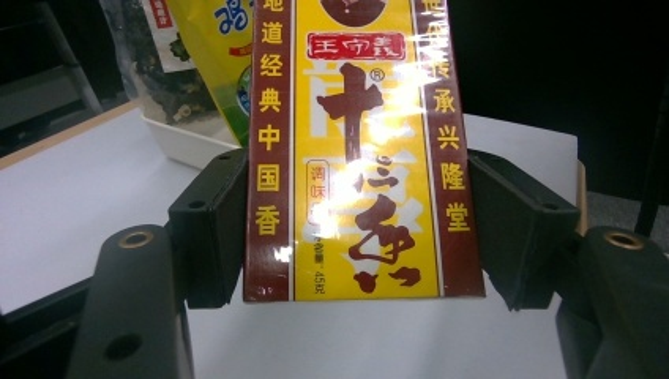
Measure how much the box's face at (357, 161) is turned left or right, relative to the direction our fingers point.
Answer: Right by 3 degrees
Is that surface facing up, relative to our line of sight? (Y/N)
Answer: Y
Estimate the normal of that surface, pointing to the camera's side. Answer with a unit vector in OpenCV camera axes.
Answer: [0.04, -0.29, -0.95]
